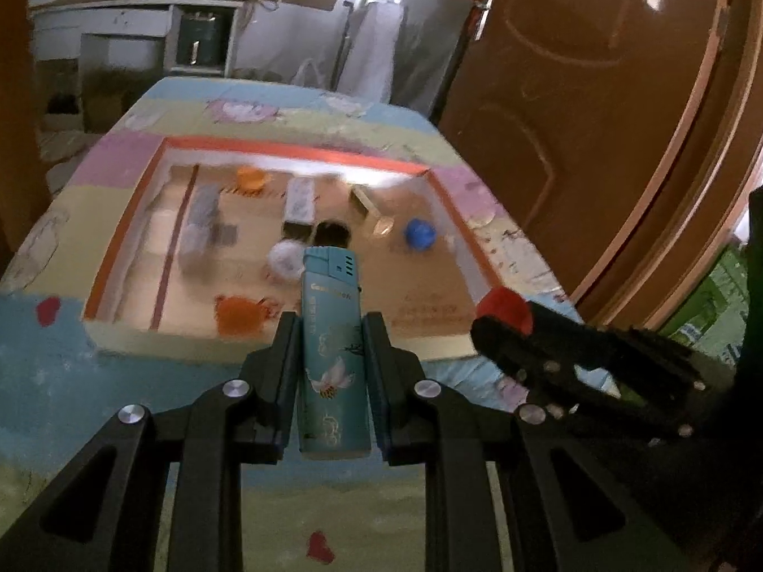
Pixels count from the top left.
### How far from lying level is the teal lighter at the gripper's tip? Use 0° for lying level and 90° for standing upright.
8 deg.

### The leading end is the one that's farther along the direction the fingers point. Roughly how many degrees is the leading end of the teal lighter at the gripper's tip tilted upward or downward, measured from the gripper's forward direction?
33 deg upward.

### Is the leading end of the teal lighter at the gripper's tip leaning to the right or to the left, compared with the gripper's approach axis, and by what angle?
0 deg.

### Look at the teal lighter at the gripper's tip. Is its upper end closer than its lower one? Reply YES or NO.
NO

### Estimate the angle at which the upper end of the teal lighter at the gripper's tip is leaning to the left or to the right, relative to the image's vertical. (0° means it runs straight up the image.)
1 deg to the left.

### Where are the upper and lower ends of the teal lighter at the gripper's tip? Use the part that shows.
(332, 246) and (334, 459)

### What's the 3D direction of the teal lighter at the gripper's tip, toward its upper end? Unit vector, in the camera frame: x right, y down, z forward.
x=-0.09, y=-0.83, z=0.54

